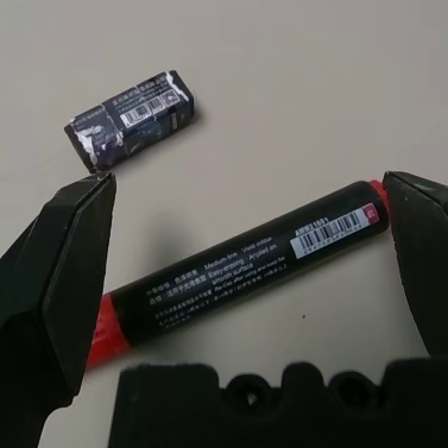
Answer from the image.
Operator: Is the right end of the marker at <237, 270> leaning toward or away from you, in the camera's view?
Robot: away
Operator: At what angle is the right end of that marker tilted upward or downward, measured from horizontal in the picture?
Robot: 24 deg up
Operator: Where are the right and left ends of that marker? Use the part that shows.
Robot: <390, 200> and <78, 341>
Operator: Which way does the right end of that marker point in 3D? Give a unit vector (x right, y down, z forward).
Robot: (0.91, -0.39, 0.14)
